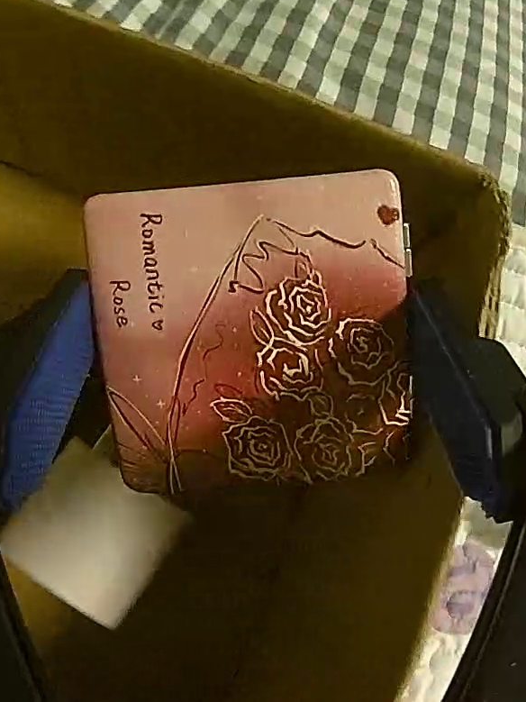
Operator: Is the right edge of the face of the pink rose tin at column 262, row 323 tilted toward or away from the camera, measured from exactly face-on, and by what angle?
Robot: away by 4°
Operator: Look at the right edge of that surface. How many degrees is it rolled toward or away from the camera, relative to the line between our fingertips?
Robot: away by 2°
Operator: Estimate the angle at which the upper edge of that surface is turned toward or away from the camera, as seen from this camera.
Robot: toward by 8°
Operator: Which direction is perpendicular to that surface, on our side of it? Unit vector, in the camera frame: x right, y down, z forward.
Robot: [0.07, 0.19, -0.98]
